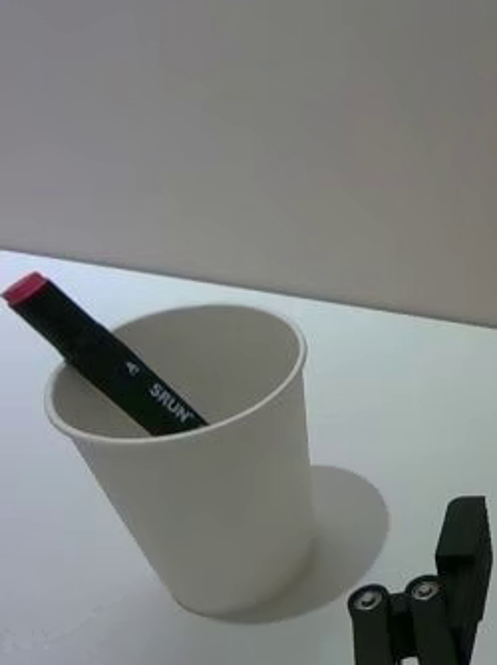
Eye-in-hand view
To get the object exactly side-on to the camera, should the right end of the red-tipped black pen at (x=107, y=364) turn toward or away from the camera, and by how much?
Turn it 8° toward the camera.
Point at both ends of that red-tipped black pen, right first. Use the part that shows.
(x=190, y=438) and (x=16, y=283)
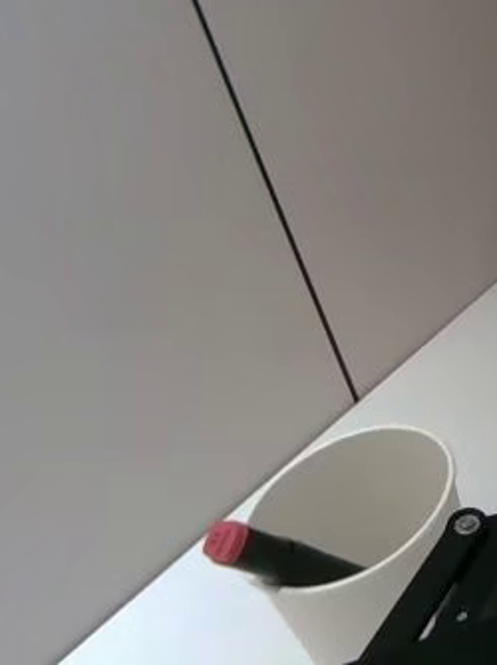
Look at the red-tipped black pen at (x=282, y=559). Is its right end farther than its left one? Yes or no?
Yes.
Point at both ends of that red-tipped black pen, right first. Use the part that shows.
(x=358, y=578) and (x=204, y=539)
